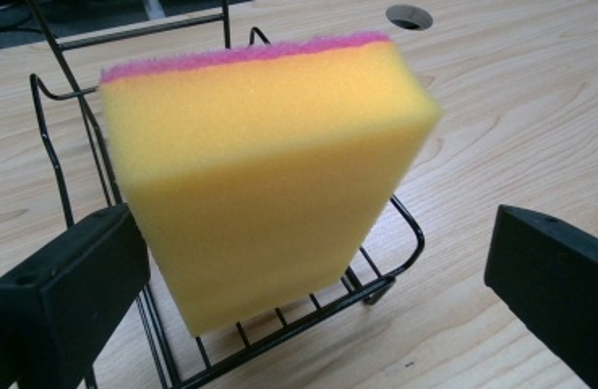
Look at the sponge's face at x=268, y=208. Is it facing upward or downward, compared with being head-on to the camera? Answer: down
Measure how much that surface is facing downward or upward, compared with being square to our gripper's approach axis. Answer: down by 39°
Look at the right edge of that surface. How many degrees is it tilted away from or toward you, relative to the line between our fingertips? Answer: away by 19°
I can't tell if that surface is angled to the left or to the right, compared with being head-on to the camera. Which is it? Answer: right
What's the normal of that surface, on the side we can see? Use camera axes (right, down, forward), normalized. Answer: [0.36, 0.78, -0.51]
